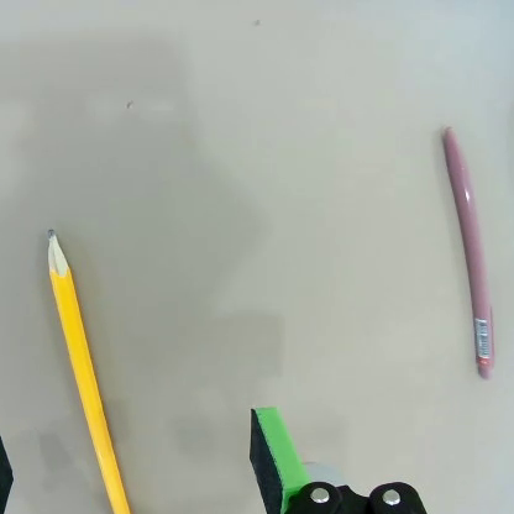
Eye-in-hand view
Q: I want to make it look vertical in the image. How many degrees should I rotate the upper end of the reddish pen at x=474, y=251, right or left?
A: Turn it right by 9 deg
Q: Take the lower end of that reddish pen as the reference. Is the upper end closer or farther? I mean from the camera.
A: Closer
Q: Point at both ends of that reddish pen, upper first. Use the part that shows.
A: x=446, y=128 and x=486, y=377
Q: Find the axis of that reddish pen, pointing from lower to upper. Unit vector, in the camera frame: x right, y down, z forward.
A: x=-0.37, y=-0.86, z=-0.36
